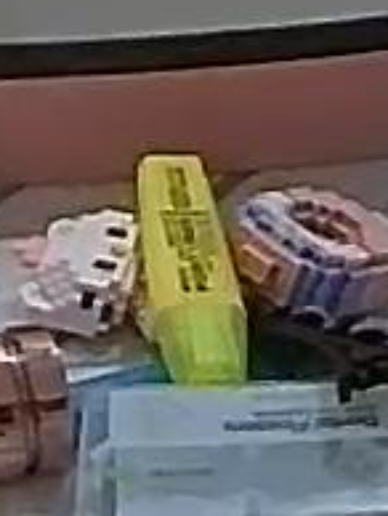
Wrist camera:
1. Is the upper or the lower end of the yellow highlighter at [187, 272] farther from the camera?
The upper end.
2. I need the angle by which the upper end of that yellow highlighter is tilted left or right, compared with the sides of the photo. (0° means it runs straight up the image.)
Left by 10°.
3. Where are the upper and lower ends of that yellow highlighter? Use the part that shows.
[165, 151] and [207, 393]
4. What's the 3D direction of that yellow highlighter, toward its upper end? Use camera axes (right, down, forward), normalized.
(-0.13, -0.68, 0.72)
